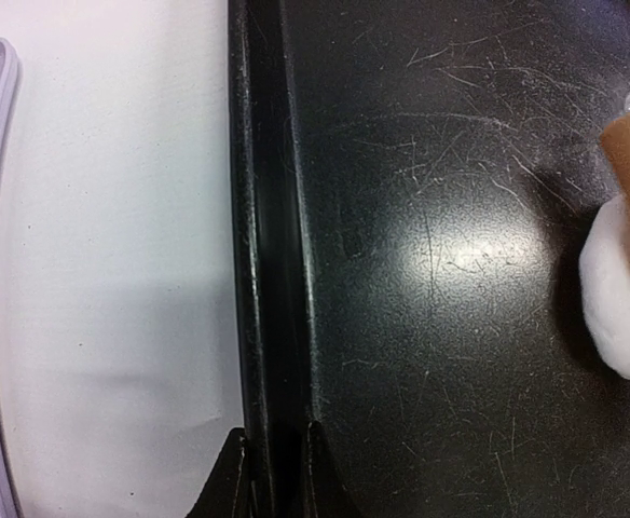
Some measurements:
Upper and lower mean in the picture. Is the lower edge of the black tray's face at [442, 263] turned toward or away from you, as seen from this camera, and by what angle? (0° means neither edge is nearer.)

6 degrees toward.

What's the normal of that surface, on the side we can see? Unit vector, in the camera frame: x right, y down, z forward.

[-0.07, -0.11, -0.99]

